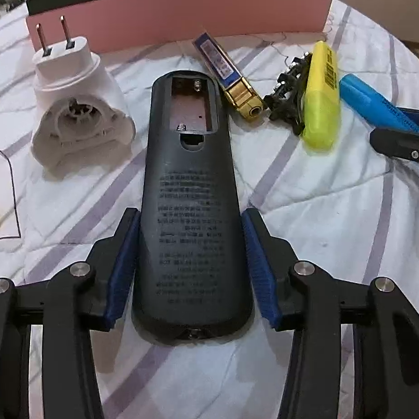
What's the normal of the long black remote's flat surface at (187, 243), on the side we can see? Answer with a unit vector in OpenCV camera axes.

(0.10, -0.51, -0.85)

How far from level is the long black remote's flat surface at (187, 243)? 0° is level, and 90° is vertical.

4 degrees

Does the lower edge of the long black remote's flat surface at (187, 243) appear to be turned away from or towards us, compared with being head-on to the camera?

towards

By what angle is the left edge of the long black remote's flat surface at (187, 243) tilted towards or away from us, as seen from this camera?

towards by 2 degrees

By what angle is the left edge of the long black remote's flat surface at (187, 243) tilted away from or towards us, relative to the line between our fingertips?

towards by 2 degrees

